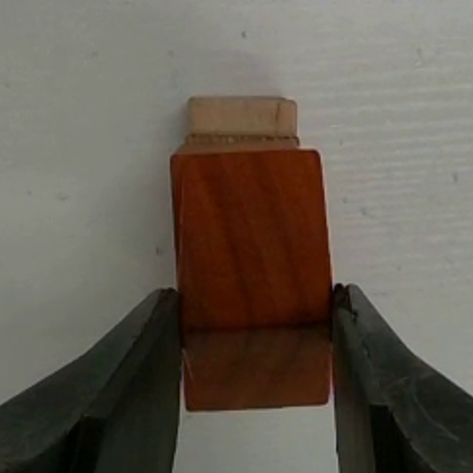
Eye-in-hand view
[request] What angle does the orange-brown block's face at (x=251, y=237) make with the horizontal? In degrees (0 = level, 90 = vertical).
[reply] 16 deg
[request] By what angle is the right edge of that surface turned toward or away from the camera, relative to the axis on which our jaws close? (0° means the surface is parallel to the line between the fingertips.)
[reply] away by 3 deg
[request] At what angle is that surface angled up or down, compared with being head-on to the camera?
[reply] up by 5 deg
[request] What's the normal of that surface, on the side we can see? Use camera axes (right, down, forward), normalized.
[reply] x=-0.01, y=-0.08, z=-1.00
